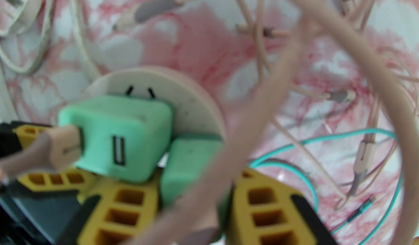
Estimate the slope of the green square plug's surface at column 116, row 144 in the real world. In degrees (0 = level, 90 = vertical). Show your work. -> Normal (right, down, forward): [-0.03, 0.23, -0.97]
Up: [-0.04, 0.31, -0.95]
Result: 5°
